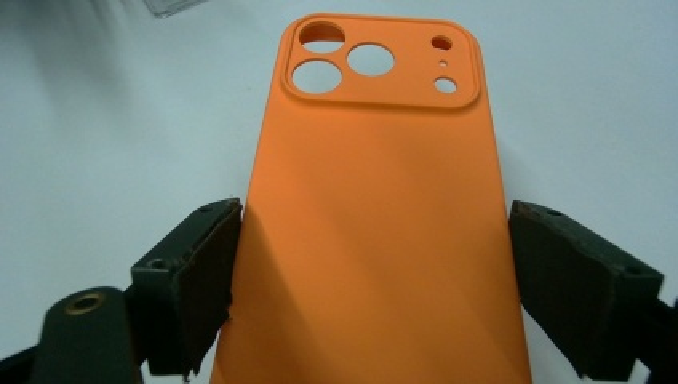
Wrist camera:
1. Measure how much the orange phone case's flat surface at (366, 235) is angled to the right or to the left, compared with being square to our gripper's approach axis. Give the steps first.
Normal (right, down, forward): (-0.02, -0.42, -0.91)
Fingers: (-0.01, -0.31, 0.95)
Result: 2 degrees to the left
